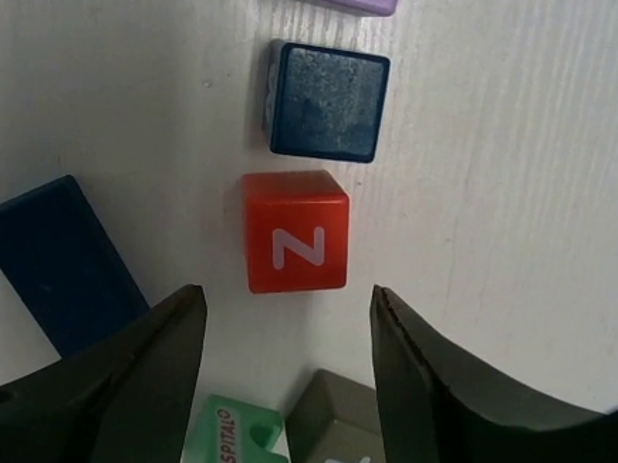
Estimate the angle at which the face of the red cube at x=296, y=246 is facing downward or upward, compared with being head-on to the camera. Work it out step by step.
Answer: Normal (right, down, forward): x=0.12, y=0.32, z=-0.94
Result: 20 deg down.
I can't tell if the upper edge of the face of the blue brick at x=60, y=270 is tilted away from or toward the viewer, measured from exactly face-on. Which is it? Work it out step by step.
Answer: Normal (right, down, forward): x=0.17, y=0.32, z=-0.93
Result: Toward.
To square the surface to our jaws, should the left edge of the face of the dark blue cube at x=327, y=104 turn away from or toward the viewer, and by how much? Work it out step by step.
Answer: Normal (right, down, forward): x=0.16, y=0.32, z=-0.93
Line between the fingertips: x=1.00, y=0.01, z=0.00
Result: Turn it 10 deg away from the viewer.
